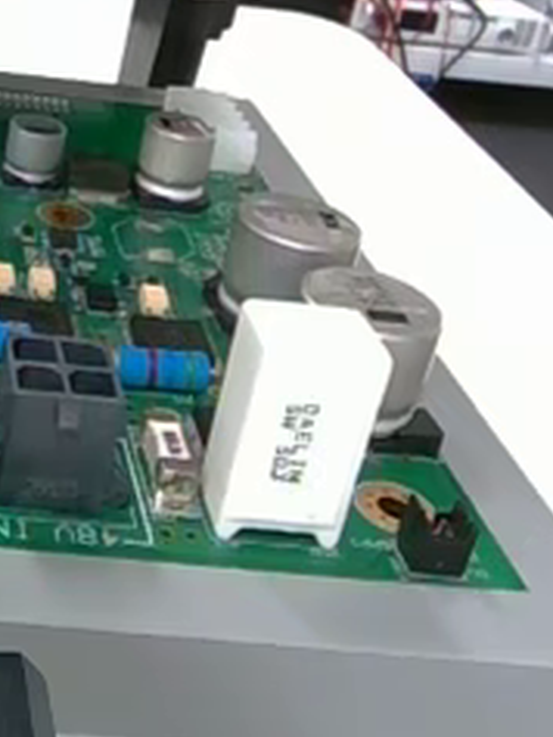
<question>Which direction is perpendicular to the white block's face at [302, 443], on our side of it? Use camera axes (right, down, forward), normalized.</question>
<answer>(0.22, 0.47, -0.85)</answer>
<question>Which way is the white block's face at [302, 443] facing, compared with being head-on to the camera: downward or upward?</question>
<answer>downward</answer>
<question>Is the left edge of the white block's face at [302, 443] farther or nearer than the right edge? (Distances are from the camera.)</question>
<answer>nearer</answer>
